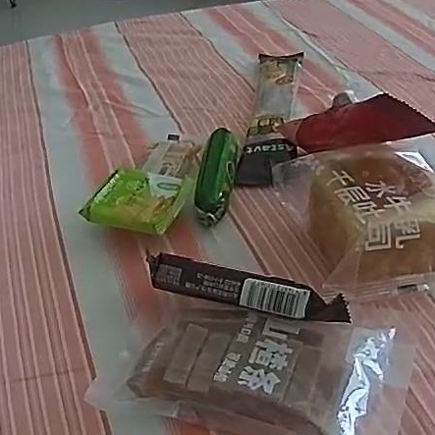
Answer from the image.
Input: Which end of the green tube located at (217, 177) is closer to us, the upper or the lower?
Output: The lower end
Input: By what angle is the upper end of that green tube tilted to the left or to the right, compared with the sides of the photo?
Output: 12° to the right
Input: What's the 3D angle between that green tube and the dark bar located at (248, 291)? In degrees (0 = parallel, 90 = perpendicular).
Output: 76°
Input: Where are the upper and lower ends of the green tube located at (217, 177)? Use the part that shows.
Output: (227, 128) and (206, 226)
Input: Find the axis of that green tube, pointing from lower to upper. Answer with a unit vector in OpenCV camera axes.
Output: (0.13, -0.66, 0.74)
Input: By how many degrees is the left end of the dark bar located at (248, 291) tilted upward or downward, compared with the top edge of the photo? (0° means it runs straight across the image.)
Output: 13° upward
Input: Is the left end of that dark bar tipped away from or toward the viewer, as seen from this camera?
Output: Away from the viewer
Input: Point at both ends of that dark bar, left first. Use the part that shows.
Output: (145, 267) and (351, 314)
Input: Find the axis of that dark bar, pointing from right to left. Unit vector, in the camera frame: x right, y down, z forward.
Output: (-0.92, -0.18, 0.34)
